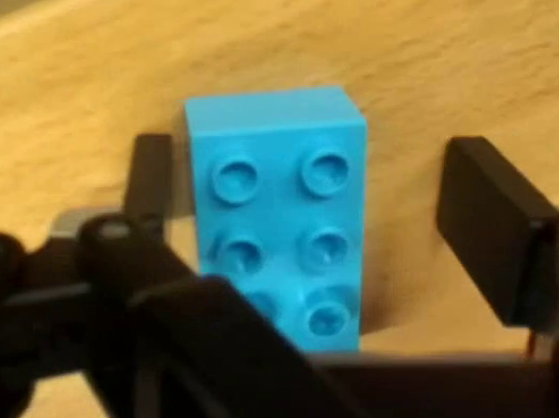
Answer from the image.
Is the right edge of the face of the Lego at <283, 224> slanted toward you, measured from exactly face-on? No
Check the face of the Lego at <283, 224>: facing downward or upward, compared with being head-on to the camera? Down
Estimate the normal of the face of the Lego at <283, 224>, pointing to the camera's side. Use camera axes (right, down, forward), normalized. [0.14, 0.40, -0.90]
